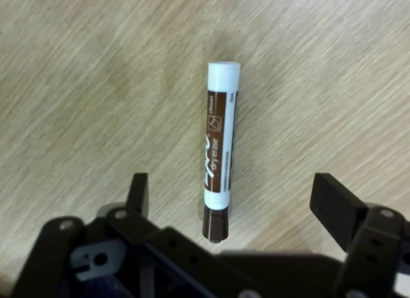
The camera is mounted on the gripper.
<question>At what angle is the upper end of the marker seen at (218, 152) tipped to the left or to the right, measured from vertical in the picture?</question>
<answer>3° right</answer>
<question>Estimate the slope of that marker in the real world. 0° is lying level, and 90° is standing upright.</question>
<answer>1°</answer>
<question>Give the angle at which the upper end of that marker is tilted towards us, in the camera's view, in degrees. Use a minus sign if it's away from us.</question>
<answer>24</answer>
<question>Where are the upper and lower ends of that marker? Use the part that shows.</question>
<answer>(224, 61) and (213, 242)</answer>
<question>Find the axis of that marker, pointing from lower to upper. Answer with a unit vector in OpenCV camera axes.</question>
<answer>(0.03, -0.93, -0.37)</answer>
